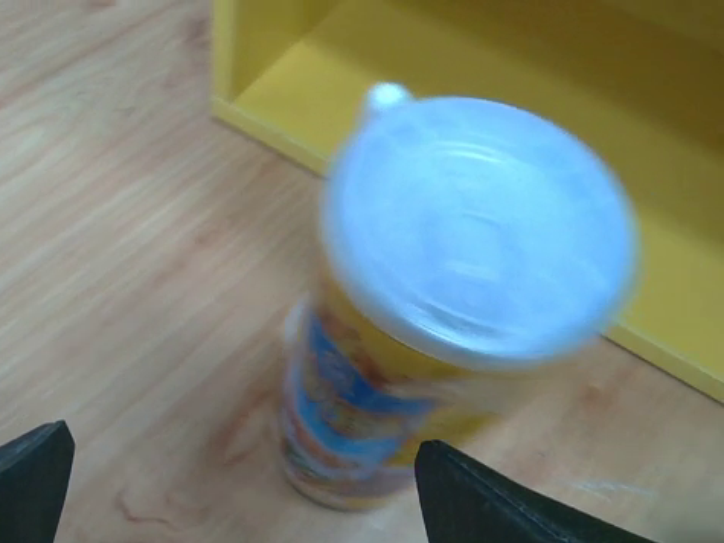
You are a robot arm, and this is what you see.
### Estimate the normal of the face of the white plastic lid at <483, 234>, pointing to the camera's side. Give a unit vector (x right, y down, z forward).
x=0.20, y=-0.47, z=-0.86

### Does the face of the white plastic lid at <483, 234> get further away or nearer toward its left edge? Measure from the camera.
Nearer

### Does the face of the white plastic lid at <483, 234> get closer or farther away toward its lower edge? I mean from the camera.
Closer

